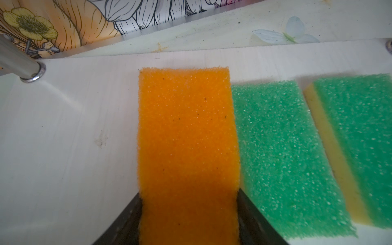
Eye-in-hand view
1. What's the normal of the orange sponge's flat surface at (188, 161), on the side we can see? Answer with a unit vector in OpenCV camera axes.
x=0.10, y=-0.23, z=-0.97
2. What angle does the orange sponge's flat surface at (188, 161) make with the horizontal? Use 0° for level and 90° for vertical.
10 degrees.
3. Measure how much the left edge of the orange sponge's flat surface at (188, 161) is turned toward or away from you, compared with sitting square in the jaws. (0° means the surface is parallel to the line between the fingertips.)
3 degrees toward me.
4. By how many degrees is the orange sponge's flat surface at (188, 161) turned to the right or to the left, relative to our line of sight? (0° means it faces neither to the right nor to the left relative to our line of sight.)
3 degrees to the right.
